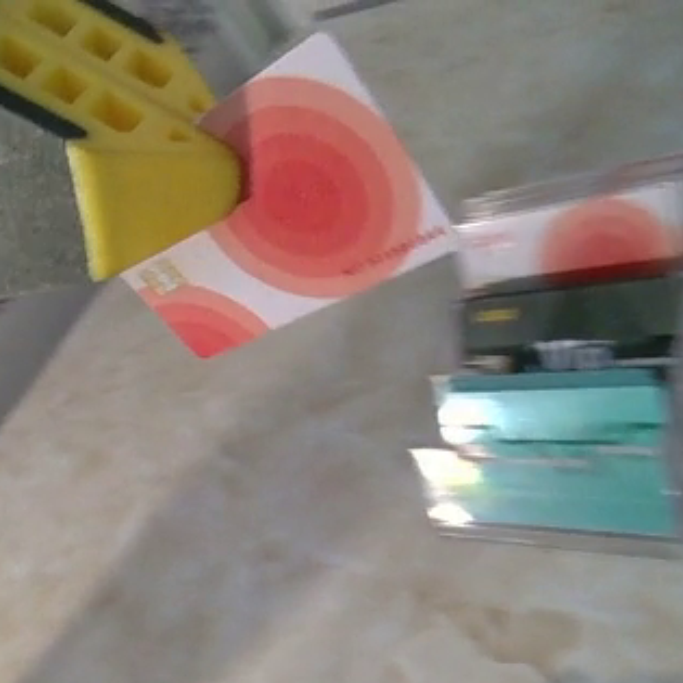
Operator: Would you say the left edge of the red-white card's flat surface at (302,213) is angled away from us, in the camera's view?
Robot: Yes
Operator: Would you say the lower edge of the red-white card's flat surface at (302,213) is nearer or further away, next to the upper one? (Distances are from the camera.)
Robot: Further away
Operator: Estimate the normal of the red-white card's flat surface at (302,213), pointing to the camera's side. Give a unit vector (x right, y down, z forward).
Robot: [-0.26, 0.60, -0.76]
